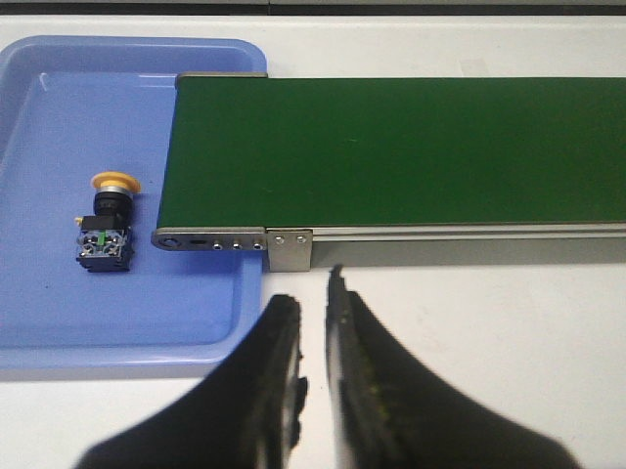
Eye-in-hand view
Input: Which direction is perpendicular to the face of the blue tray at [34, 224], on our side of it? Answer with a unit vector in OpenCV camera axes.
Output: (0.03, -0.47, -0.88)
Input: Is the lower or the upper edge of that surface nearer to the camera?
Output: the lower edge
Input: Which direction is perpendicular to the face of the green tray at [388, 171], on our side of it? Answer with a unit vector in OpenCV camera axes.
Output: (0.02, -0.48, -0.88)
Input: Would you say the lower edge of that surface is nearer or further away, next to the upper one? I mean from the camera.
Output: nearer
